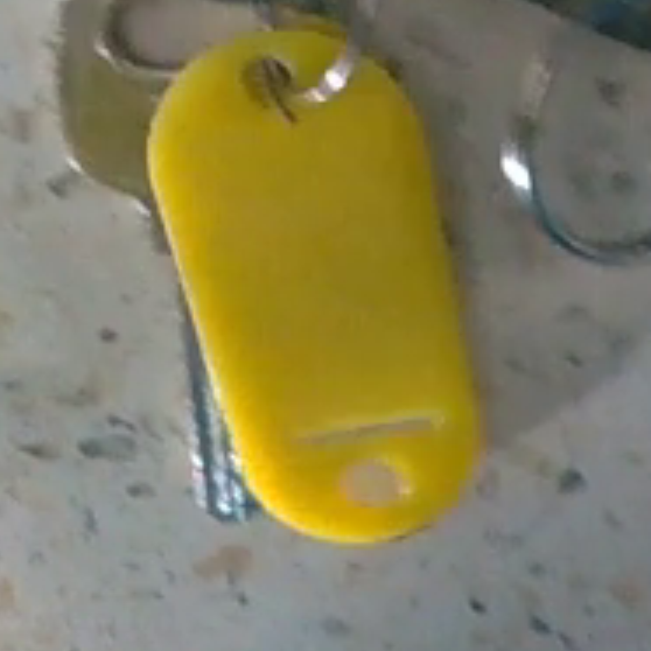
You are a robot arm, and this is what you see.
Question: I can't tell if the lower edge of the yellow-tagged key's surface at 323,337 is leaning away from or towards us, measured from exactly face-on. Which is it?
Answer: Away

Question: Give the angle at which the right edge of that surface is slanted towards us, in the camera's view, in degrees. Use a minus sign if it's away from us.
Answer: -1

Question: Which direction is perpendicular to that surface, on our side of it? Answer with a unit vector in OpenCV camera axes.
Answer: (0.02, 0.43, -0.90)

